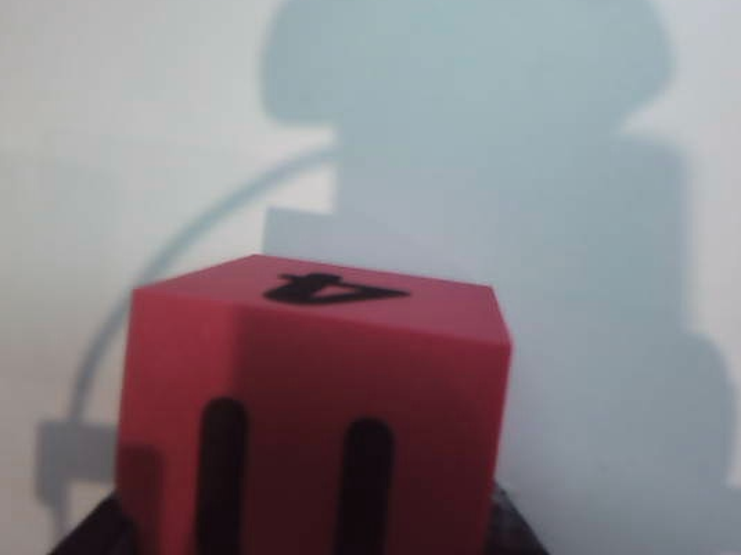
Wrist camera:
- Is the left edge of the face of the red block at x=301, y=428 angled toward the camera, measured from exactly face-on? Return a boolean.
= False
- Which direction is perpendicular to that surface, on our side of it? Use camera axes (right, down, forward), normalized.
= [-0.13, 0.06, -0.99]
